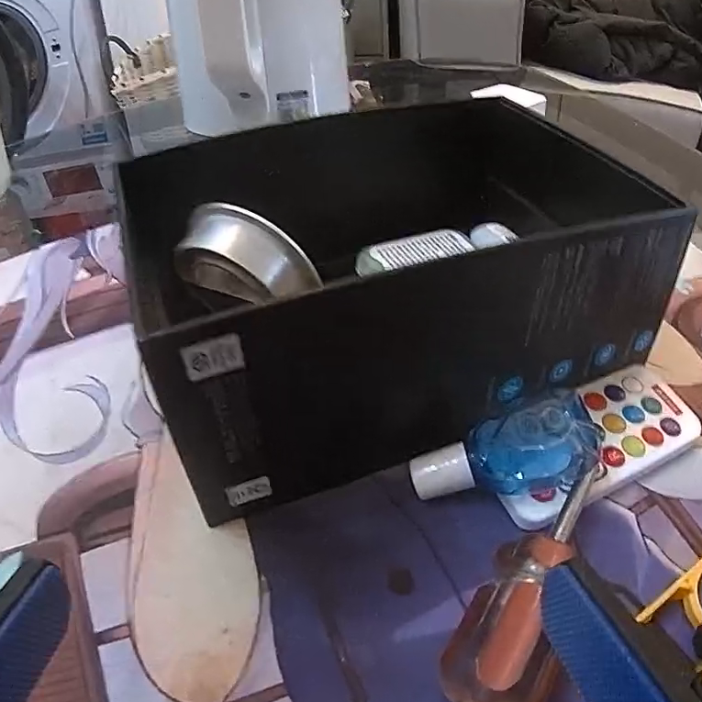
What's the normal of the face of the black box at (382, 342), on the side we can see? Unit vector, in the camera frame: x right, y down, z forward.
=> x=0.39, y=0.59, z=-0.71
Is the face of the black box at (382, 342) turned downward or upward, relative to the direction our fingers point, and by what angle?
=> 28 deg down.
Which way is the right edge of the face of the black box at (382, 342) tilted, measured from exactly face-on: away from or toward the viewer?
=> Away.
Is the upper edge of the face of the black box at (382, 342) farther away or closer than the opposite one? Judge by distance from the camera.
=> Closer.
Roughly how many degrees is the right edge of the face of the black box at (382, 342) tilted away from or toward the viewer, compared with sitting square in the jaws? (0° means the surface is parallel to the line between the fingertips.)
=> 19 deg away.
